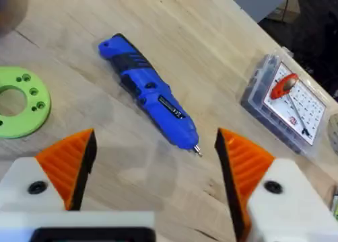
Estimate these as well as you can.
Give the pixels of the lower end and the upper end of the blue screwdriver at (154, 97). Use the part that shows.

(198, 156) and (108, 36)

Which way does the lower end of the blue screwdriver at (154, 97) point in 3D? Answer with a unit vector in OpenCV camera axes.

[0.60, 0.79, 0.15]

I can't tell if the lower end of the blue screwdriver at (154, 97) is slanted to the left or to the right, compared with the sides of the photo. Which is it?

right

